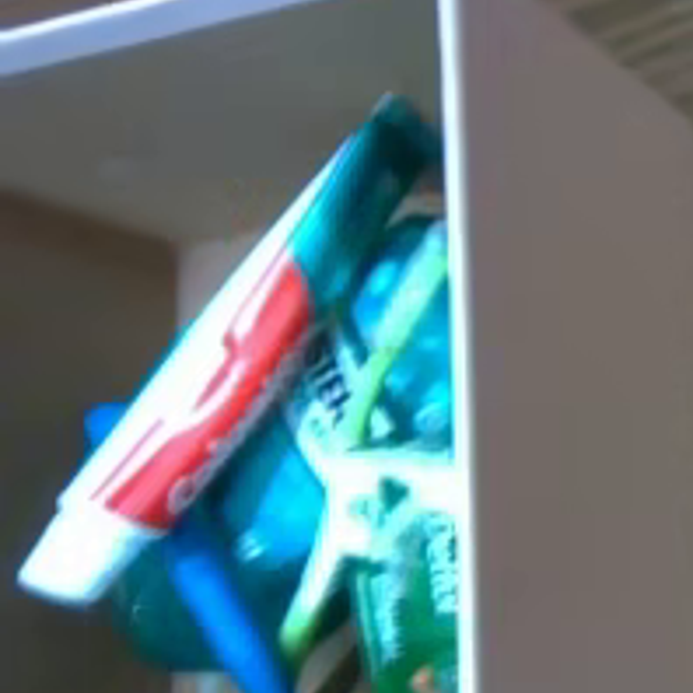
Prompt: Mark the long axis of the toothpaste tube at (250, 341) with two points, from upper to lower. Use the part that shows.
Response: (422, 114) and (53, 598)

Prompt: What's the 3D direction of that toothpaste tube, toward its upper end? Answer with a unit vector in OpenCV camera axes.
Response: x=0.53, y=-0.84, z=-0.05

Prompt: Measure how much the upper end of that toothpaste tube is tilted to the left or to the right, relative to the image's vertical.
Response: To the right by 37 deg.

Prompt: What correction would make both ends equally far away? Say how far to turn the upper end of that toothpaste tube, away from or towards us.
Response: Turn it away from us by 5 deg.

